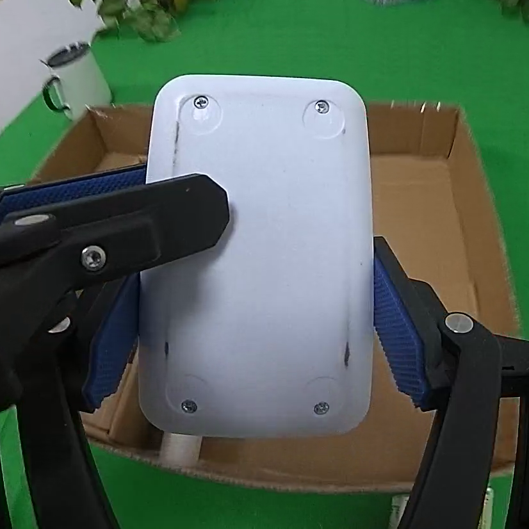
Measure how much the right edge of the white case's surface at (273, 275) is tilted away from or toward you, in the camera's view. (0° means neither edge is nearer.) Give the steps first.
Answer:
Normal (right, down, forward): (0.07, -0.01, -1.00)
Result: 6° away
